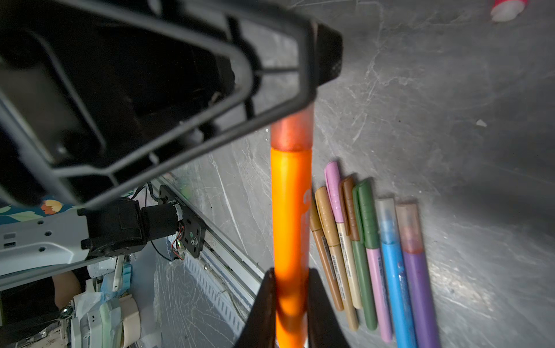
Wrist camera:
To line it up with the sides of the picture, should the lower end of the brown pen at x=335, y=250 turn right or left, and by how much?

Turn it 14 degrees left

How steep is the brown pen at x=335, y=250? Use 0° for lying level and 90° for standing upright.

2 degrees

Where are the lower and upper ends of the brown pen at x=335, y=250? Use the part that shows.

x=355, y=331 and x=319, y=187

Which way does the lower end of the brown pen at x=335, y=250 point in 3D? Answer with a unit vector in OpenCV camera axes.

[0.23, 0.97, -0.09]

